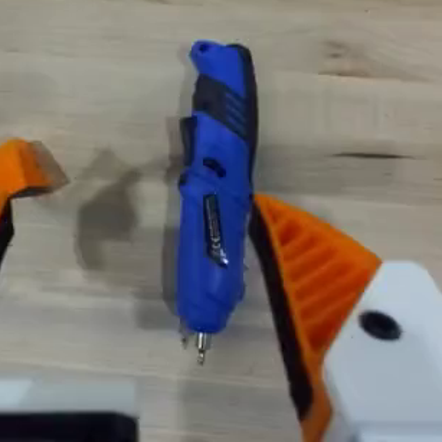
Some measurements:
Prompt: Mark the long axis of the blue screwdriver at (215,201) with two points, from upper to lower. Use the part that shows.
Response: (229,41) and (201,363)

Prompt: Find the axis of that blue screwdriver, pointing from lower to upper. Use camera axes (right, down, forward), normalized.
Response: [0.09, -1.00, -0.03]

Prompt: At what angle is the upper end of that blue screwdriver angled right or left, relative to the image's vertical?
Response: Right by 5°.

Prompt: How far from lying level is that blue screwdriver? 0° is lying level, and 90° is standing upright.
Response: 2°.

